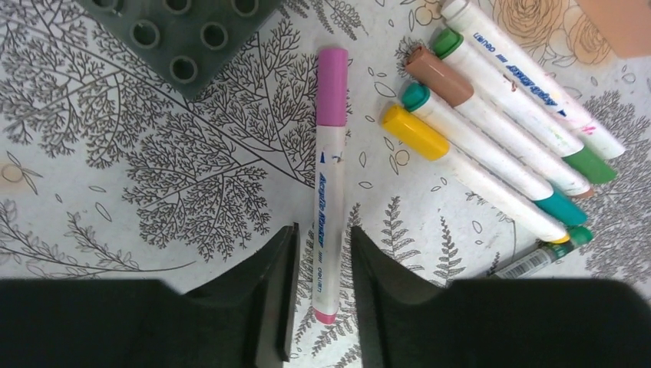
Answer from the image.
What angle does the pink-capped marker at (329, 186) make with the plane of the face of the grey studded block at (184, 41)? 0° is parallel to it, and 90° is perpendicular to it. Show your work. Ends: upper (333, 47); lower (325, 324)
Axis, lower to upper (right, down, forward): x=0.03, y=-0.98, z=-0.22
Other normal: x=0.21, y=0.22, z=-0.95
Result: 0°.
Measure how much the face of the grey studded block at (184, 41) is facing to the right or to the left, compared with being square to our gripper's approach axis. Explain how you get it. Normal (right, down, forward): x=0.21, y=0.22, z=-0.95
Fingers: x=0.00, y=-0.76, z=0.65
Result: 16° to the right.
